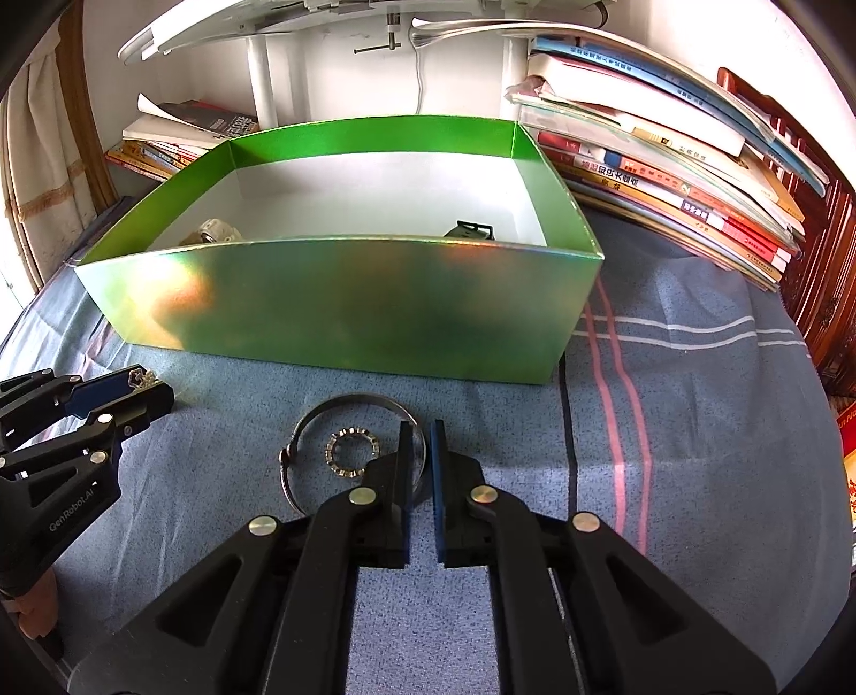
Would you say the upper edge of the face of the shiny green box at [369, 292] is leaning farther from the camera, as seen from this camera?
No.

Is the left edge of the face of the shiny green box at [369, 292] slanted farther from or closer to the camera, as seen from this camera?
Farther.

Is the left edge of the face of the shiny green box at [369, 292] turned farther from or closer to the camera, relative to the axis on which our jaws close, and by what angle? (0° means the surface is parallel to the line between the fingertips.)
6° farther.

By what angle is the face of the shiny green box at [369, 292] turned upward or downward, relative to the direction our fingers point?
37° down.

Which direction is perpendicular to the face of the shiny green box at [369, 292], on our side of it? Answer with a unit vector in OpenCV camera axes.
[-0.09, 0.78, -0.62]

